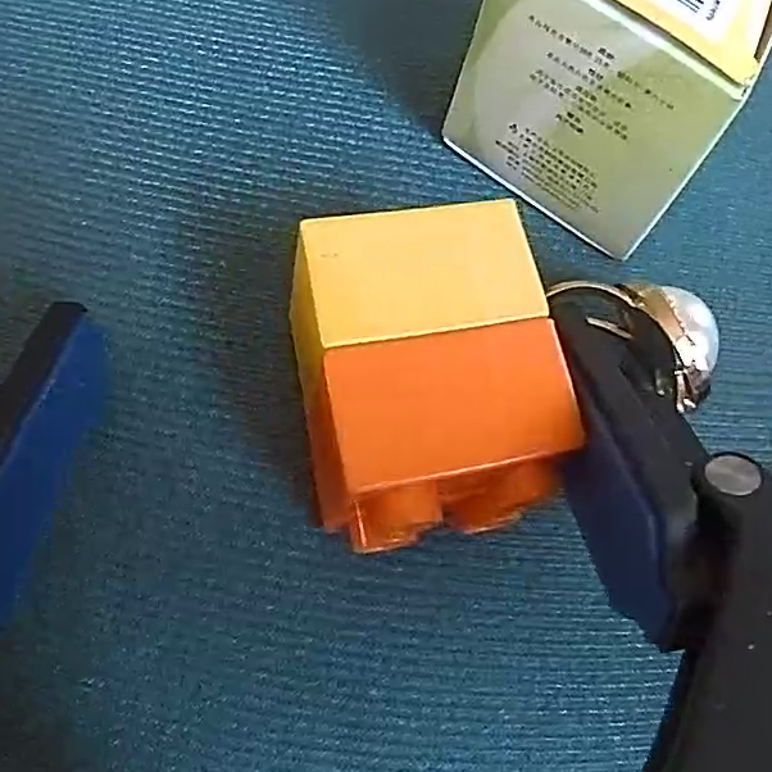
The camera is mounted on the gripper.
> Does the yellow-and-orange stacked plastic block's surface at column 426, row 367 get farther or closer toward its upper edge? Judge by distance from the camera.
farther
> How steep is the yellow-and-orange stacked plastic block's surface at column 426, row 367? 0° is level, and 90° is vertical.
4°
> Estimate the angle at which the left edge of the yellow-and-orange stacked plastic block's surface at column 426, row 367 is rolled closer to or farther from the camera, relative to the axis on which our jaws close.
farther by 2°
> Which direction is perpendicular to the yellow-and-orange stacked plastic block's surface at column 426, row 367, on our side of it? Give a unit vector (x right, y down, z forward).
[0.07, -0.36, -0.93]
